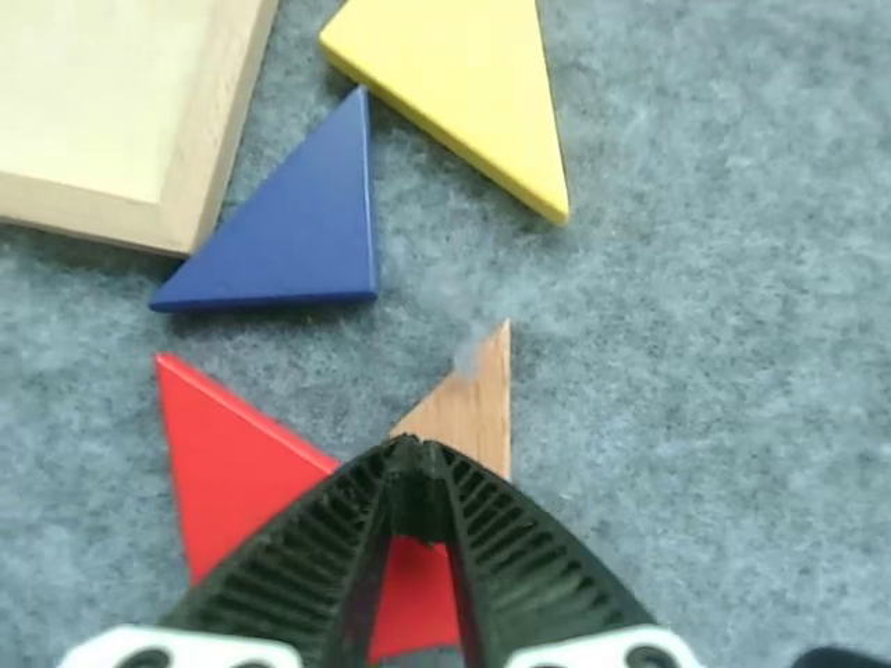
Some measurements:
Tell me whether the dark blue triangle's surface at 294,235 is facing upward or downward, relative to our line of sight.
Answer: up
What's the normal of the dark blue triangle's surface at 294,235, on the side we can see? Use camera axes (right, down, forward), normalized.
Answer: [0.00, -0.14, -0.99]
